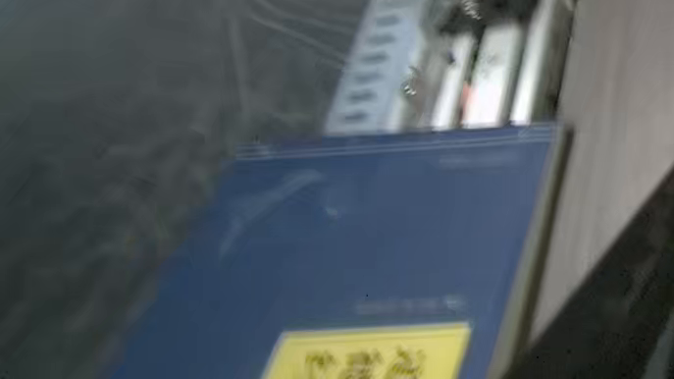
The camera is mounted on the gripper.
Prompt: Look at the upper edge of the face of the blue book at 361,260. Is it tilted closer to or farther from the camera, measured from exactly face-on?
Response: farther

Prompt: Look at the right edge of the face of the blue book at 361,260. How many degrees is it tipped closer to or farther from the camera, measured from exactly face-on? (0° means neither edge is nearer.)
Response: closer by 39°

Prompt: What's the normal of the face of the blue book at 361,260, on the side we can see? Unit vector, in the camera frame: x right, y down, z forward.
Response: [-0.63, -0.29, -0.72]

